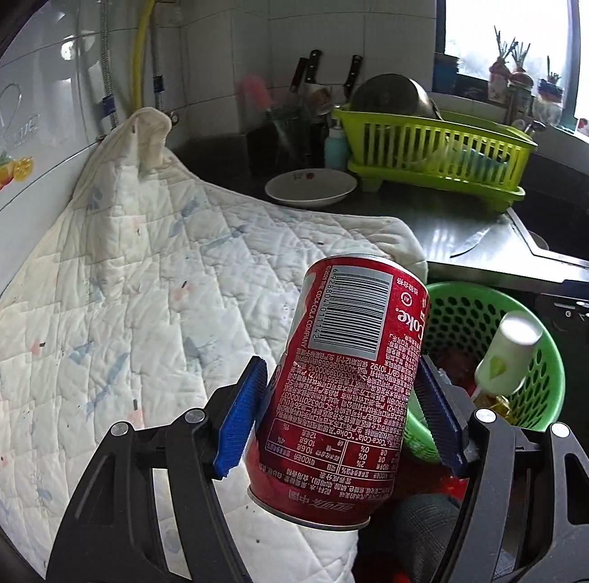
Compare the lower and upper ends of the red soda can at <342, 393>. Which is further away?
The upper end.

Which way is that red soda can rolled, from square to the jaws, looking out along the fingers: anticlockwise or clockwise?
Clockwise.

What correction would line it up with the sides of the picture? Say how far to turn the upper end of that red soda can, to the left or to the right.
Turn it 14 deg to the left.

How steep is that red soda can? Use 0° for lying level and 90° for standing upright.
18 deg.

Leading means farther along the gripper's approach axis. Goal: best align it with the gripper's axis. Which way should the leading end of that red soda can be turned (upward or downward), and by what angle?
Turn it 46 deg downward.

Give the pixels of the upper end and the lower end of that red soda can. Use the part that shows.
<374, 256> and <306, 526>

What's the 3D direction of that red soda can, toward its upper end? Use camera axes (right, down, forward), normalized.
x=0.31, y=-0.85, z=0.42

